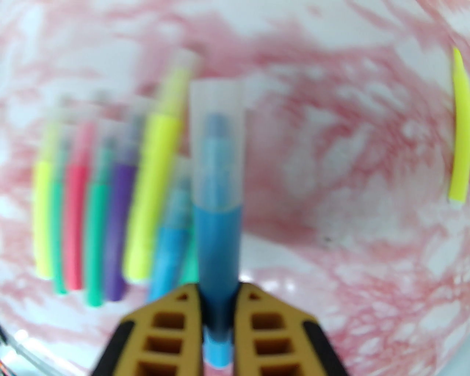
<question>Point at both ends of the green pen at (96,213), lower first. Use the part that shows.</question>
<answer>(95,306) and (110,119)</answer>
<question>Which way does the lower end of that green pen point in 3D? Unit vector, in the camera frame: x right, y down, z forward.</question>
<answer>(-0.23, 0.96, 0.13)</answer>
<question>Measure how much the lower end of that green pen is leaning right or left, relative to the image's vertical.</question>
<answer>Left by 5 degrees.</answer>
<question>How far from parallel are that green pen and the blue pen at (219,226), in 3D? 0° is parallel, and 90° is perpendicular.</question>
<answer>15 degrees.</answer>
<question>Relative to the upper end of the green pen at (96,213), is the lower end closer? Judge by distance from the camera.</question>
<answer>No.</answer>
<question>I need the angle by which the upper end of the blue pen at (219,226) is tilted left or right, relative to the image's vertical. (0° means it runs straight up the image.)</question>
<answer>0 degrees.</answer>
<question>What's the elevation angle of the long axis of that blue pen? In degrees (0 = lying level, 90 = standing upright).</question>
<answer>7 degrees.</answer>
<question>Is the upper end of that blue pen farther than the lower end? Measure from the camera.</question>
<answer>No.</answer>
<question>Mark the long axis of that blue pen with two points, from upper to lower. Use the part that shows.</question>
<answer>(218,79) and (219,368)</answer>
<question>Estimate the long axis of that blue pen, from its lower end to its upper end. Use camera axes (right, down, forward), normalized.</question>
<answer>(0.01, -0.96, -0.29)</answer>
